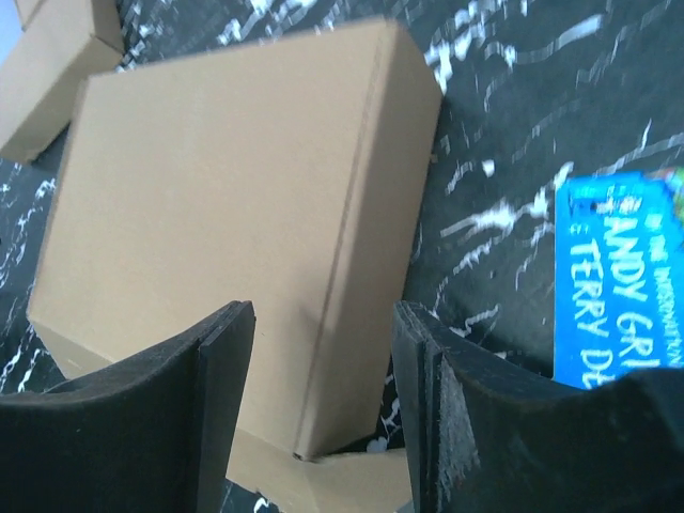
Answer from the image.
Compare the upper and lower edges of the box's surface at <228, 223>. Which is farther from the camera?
Upper.
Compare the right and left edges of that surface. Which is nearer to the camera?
Right.
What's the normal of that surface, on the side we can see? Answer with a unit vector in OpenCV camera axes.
x=-0.52, y=-0.16, z=-0.84
